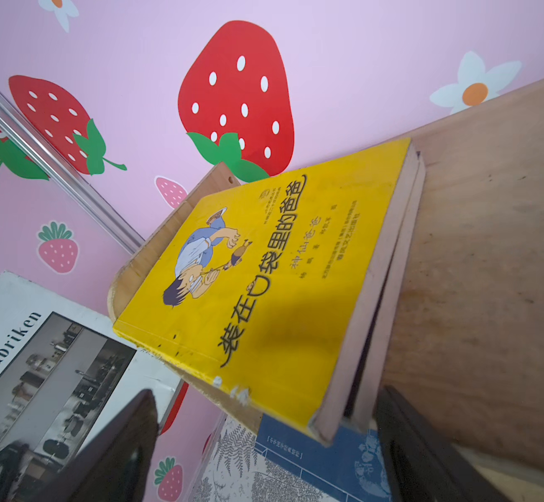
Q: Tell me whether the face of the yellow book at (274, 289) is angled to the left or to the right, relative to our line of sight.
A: Left
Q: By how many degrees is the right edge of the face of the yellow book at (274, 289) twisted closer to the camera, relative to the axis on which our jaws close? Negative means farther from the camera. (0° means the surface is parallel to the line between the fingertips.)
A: 35
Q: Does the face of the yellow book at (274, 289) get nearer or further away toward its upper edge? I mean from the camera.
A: Further away
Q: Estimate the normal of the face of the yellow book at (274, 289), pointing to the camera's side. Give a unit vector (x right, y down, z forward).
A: x=-0.56, y=-0.64, z=-0.52
